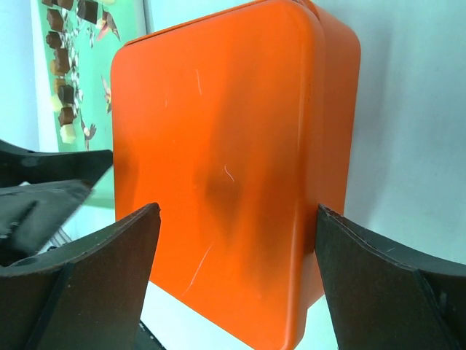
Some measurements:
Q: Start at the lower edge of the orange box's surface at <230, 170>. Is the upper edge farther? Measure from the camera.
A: No.
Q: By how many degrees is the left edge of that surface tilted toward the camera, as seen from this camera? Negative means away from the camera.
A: -43
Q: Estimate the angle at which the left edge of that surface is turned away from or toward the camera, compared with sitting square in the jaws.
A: Away by 41 degrees.
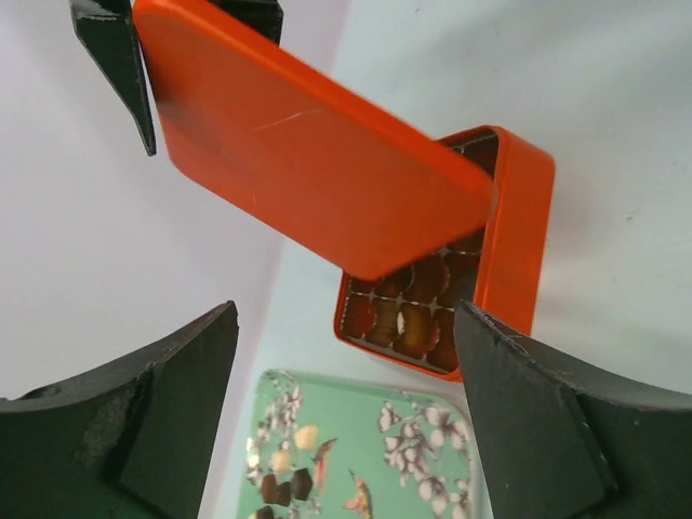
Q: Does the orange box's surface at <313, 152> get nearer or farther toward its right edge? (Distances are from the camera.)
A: Nearer.
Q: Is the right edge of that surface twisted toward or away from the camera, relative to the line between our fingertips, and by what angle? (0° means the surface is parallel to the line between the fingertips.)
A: Toward by 21 degrees.
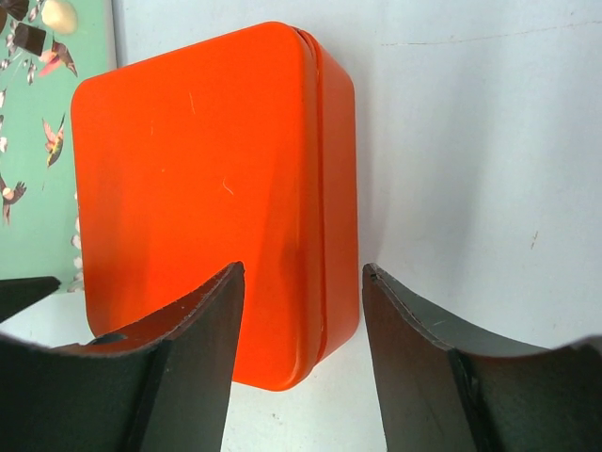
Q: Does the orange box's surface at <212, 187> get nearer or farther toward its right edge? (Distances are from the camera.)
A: Nearer.
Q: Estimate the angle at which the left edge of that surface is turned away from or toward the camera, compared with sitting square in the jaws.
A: Away by 27 degrees.
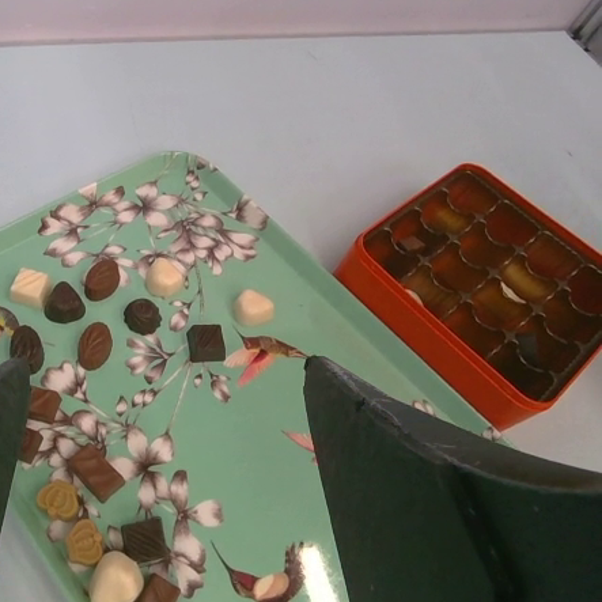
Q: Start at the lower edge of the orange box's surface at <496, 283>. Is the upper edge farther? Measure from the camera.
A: Yes.
